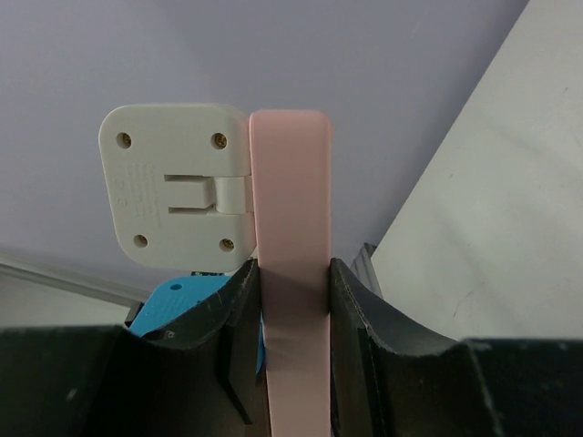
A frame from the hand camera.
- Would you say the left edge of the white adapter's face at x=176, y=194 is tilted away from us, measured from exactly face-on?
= Yes.
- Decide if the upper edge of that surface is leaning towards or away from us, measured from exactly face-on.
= Towards.
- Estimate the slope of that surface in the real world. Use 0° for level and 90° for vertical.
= 77°.
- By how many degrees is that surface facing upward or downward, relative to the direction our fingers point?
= Up by 31°.
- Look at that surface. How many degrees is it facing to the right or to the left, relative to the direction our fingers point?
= Left by 10°.
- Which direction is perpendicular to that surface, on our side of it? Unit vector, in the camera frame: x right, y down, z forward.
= [-0.17, 0.31, -0.93]
